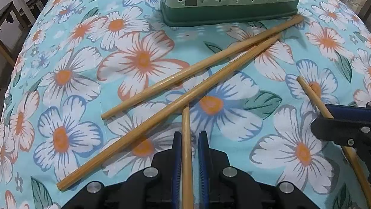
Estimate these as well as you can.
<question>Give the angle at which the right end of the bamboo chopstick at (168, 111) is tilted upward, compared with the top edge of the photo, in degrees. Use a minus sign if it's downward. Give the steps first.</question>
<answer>Ends: right (279, 33); left (57, 187)
Result: 35</answer>
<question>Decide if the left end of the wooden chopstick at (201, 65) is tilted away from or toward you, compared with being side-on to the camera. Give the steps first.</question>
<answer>Ends: left (101, 118); right (303, 17)
Axis, right to left (right, down, forward): [-0.85, 0.48, -0.20]
Result: toward me</answer>
